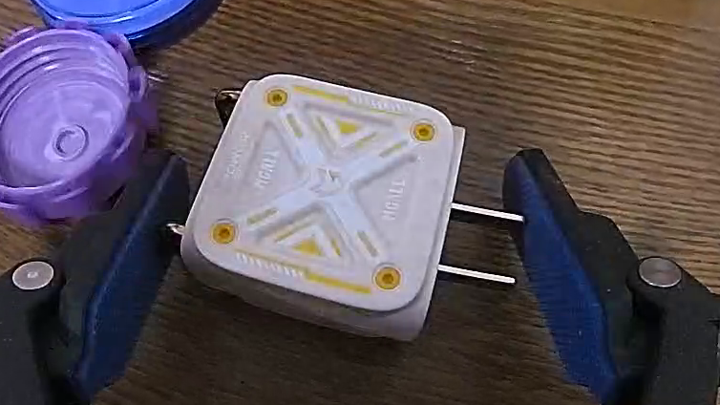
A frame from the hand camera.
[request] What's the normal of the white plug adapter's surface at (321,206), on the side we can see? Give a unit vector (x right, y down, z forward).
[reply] (0.01, -0.33, -0.95)
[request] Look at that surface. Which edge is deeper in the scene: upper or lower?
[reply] upper
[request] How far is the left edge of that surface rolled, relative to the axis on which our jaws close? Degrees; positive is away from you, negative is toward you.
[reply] 1
